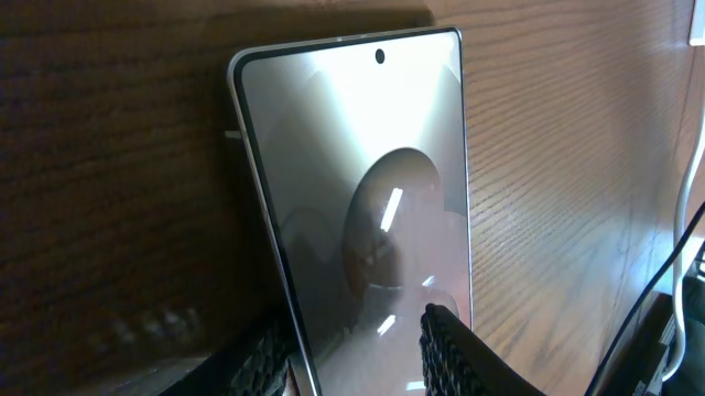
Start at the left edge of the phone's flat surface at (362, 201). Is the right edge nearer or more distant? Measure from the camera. more distant
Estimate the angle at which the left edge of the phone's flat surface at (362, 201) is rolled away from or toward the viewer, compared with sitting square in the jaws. 39° toward the viewer
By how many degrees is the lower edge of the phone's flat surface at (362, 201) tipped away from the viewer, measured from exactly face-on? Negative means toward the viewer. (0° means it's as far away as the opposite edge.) 13
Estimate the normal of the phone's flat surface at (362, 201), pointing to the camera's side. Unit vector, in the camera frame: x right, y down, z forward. [0.63, 0.17, -0.76]
